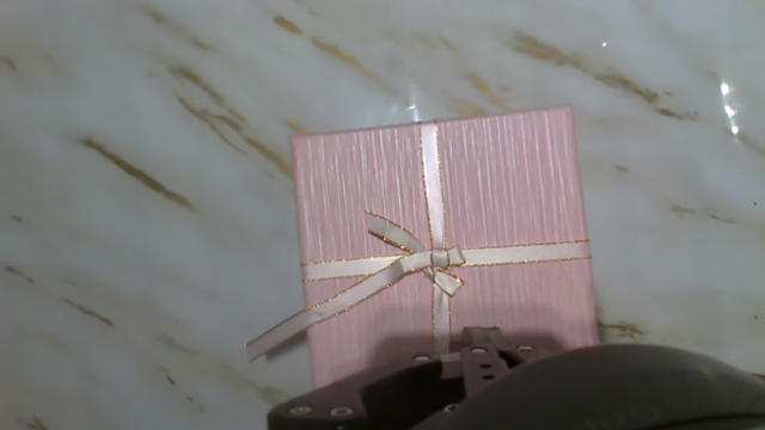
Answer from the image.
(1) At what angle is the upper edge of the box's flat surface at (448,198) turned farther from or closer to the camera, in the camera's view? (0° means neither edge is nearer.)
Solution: 4 deg farther
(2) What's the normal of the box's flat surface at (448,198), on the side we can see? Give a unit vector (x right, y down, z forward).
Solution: x=-0.01, y=-0.04, z=-1.00
